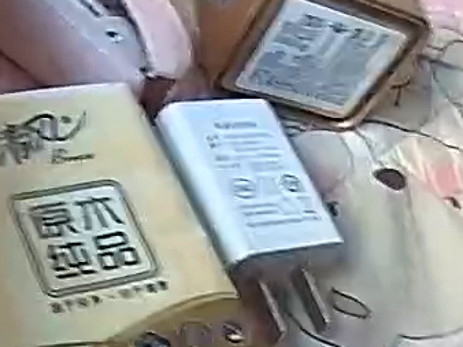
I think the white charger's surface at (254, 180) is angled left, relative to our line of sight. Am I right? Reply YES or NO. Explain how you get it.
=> Normal (right, down, forward): [0.38, -0.58, -0.72]
Result: NO
